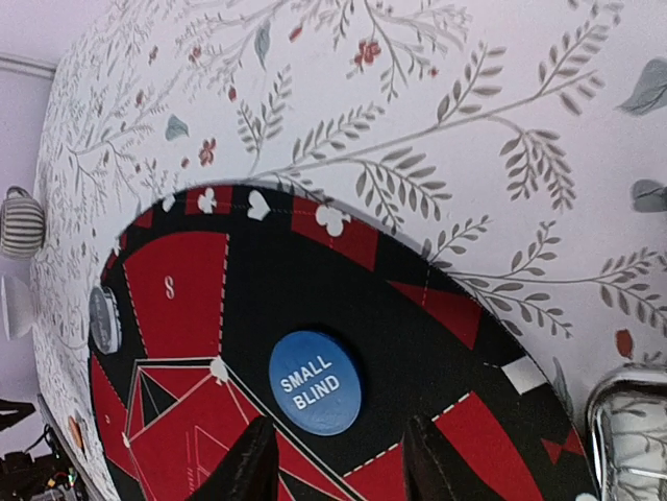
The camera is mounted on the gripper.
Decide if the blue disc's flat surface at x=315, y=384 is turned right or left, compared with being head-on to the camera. left
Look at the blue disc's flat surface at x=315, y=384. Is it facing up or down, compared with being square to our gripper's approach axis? up
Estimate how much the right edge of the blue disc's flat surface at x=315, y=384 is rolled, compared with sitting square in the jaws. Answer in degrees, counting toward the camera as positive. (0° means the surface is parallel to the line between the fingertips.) 32
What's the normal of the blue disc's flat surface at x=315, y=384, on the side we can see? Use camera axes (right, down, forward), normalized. (-0.54, 0.00, -0.84)
